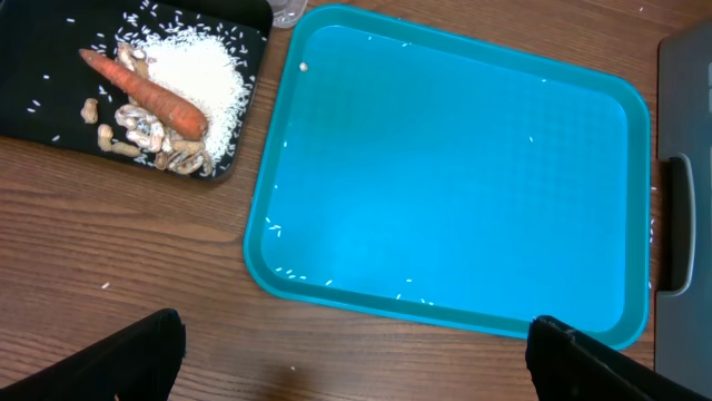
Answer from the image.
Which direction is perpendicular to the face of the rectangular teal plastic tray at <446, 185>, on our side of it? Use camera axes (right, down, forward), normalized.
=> (0.14, -0.16, -0.98)
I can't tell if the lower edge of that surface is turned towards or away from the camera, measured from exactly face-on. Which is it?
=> Towards.
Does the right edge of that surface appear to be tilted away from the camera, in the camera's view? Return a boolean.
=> True
